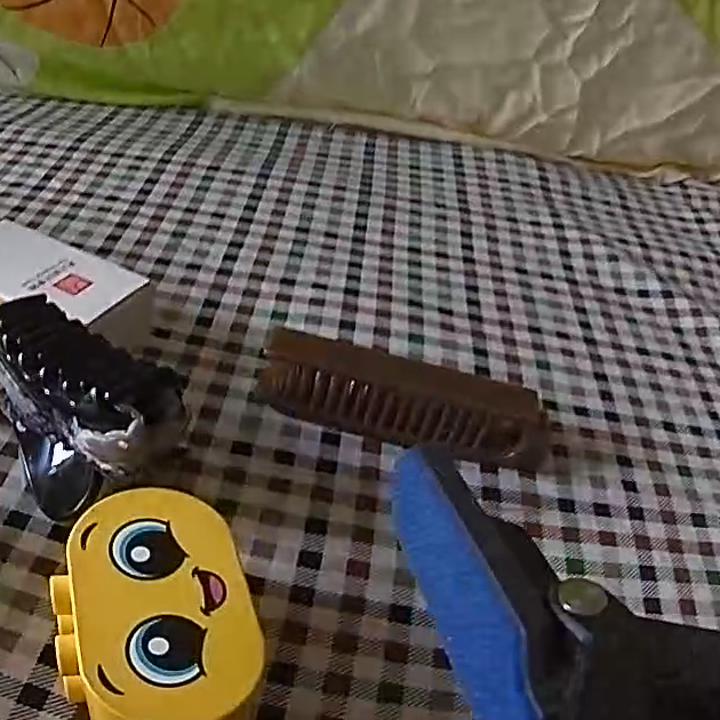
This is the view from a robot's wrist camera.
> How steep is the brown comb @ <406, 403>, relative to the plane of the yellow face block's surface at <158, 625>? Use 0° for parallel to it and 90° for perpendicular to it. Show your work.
Ends: right <550, 439>; left <261, 365>
Axis, left to right (right, down, forward): (0.97, 0.25, -0.01)
Other normal: (0.16, -0.77, -0.62)
Result: 2°
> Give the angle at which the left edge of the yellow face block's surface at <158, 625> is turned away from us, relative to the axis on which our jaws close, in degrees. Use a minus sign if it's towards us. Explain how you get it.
Normal (right, down, forward): (0.16, -0.77, -0.62)
Line between the fingertips: (0.97, -0.01, 0.25)
Result: -1
